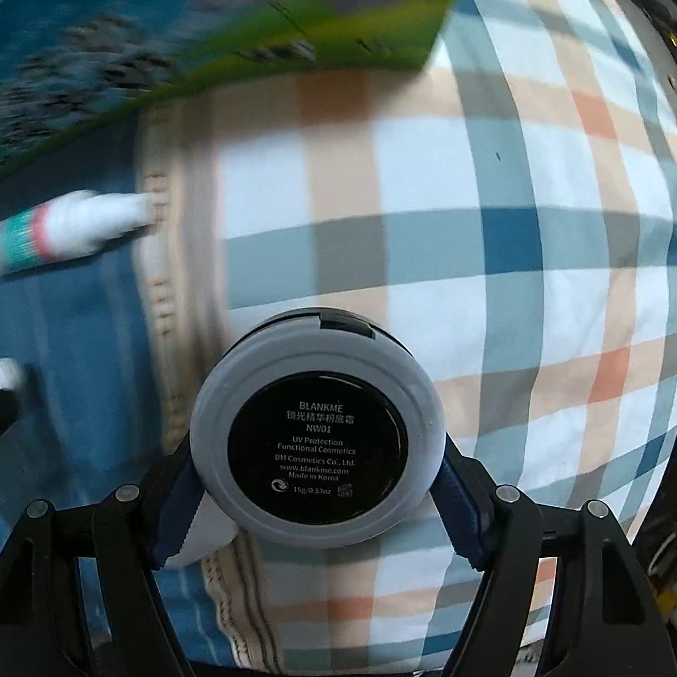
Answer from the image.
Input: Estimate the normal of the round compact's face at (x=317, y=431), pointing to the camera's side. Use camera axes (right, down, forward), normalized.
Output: [0.04, 0.14, -0.99]
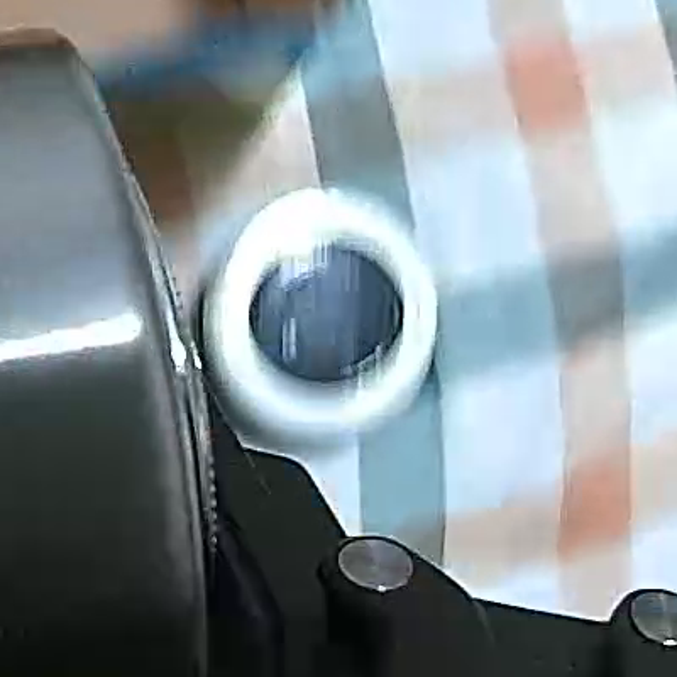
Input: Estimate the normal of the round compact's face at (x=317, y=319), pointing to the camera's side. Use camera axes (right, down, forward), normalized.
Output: [0.24, -0.02, -0.97]
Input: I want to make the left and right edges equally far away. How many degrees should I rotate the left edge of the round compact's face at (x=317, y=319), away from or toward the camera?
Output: turn it away from the camera by 13°
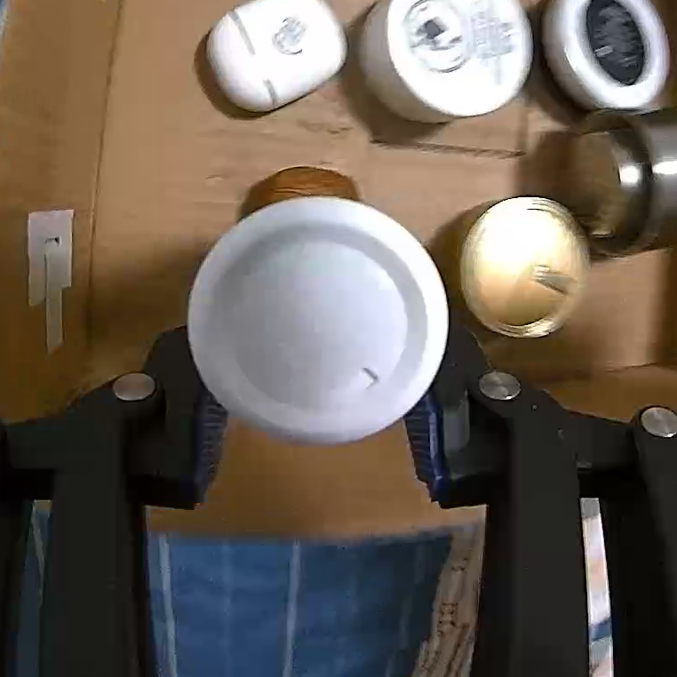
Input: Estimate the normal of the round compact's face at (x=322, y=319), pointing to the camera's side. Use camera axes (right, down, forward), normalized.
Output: [0.06, 0.19, -0.98]
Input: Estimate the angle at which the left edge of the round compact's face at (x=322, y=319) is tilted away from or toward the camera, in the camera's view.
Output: toward the camera by 2°
